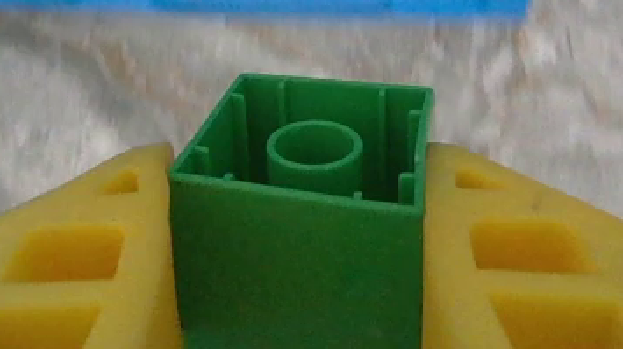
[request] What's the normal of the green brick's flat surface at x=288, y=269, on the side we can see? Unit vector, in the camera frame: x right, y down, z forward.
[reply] (-0.21, 0.50, -0.84)
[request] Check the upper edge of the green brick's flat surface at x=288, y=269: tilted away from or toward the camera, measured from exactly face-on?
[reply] Toward.
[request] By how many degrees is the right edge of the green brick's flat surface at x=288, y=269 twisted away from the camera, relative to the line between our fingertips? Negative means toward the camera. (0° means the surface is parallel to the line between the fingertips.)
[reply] -14
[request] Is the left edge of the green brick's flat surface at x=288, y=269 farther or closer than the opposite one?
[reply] Farther.
